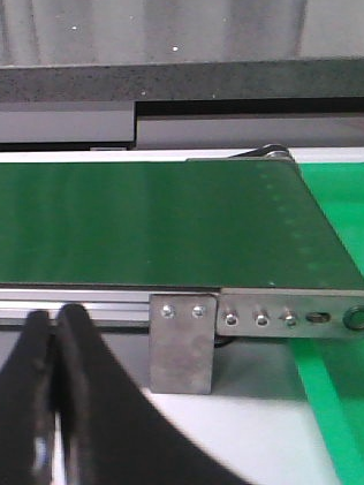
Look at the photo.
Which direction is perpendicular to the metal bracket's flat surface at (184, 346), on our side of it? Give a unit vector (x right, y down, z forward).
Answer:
(0.07, 0.55, -0.83)
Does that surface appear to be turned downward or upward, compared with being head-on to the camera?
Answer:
downward
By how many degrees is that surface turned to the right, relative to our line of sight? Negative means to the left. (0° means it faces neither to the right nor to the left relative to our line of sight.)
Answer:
5
